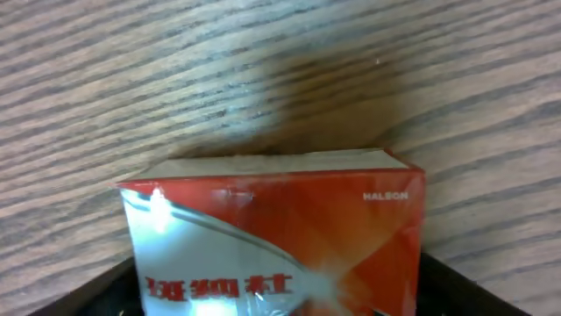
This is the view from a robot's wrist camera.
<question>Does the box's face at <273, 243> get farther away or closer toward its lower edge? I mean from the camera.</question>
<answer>farther away</answer>
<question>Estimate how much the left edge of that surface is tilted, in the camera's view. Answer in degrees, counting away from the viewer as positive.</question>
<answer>3</answer>
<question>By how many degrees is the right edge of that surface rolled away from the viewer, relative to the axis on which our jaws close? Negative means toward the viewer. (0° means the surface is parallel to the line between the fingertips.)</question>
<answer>-2</answer>
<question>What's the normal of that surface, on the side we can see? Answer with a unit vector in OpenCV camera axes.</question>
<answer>(-0.03, 0.20, -0.98)</answer>
